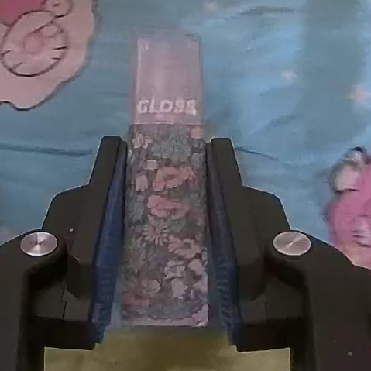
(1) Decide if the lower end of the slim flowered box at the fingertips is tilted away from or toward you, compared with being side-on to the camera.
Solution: Toward me.
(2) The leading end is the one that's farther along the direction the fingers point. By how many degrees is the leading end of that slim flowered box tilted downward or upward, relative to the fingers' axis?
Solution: 32 deg upward.
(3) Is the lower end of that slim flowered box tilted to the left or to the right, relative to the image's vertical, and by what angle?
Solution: 0 deg.
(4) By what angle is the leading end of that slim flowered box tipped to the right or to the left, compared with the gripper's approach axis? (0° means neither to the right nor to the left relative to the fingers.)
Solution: 0 deg.
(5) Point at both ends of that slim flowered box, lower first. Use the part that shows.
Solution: (168, 327) and (168, 32)
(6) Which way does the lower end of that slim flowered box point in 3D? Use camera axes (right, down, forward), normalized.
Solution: [0.02, 0.91, -0.41]
